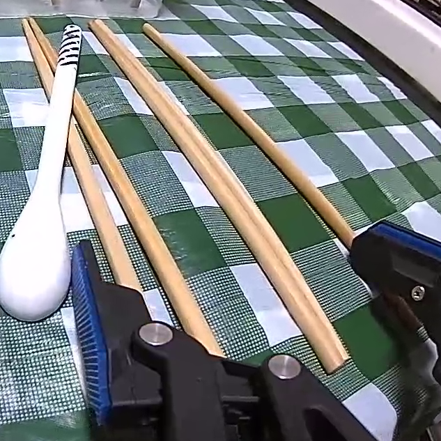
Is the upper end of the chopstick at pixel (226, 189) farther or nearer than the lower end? Farther.
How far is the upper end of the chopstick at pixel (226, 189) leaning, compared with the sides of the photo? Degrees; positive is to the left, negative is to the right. 35
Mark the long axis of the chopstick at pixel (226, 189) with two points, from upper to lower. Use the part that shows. (92, 21) and (339, 368)
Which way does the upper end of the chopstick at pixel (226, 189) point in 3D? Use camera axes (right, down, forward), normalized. x=-0.50, y=-0.73, z=0.47
